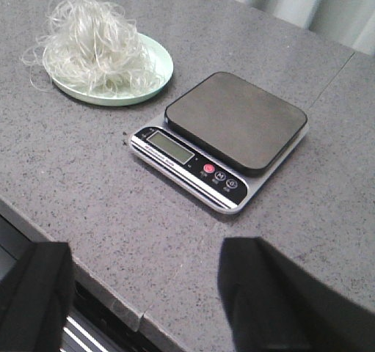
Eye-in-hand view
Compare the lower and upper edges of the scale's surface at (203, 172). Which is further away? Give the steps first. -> Normal (right, down, forward): [0.14, -0.58, -0.80]
Result: The upper edge.
